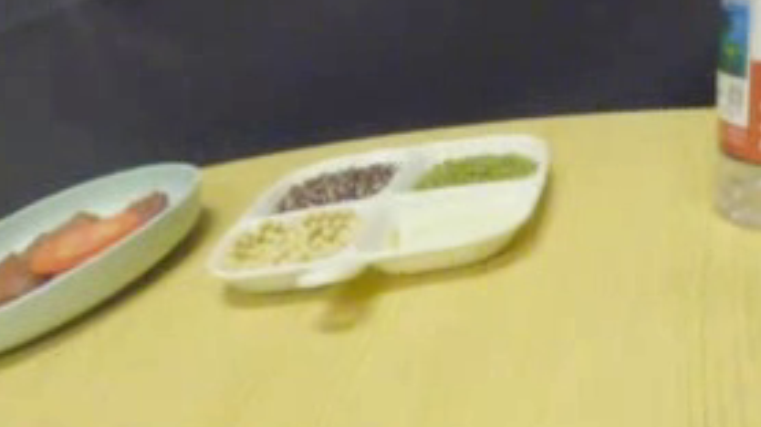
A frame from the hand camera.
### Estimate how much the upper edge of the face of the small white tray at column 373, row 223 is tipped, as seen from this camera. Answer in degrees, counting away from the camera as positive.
68

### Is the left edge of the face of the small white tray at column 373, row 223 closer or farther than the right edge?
farther

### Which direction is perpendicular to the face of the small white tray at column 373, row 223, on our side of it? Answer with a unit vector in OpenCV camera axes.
x=-0.19, y=-0.91, z=-0.36

